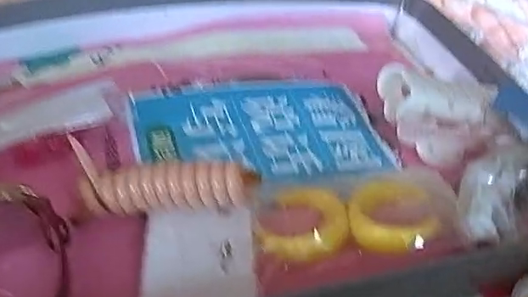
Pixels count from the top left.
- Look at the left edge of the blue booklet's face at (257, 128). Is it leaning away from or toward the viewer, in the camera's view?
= Toward.
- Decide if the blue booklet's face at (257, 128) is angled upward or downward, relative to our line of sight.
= Up.
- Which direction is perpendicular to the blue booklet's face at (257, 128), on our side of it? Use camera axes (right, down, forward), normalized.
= (0.15, -0.74, -0.65)
